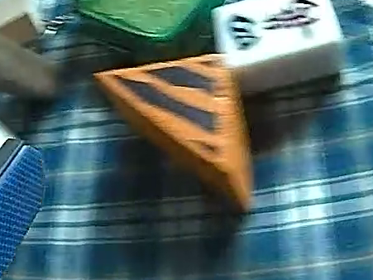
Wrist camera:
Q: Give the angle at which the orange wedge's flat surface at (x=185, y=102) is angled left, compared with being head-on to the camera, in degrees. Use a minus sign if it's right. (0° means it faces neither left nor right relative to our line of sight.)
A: 19
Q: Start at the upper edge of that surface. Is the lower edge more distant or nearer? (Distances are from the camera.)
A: Nearer.
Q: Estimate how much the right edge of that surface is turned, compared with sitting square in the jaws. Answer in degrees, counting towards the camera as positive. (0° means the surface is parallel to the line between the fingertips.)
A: 12
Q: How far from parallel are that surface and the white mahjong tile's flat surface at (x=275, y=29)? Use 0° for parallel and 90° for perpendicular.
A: 2 degrees.
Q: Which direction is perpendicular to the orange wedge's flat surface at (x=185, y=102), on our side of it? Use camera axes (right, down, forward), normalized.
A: (-0.28, -0.48, -0.83)
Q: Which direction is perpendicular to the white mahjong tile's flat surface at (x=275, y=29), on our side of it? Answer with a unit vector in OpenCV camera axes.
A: (-0.29, -0.46, -0.84)
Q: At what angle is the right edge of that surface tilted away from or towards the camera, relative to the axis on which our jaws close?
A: 12 degrees towards.
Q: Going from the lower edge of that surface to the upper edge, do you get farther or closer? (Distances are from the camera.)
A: Farther.
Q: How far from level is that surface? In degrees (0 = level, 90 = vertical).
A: 1 degree.
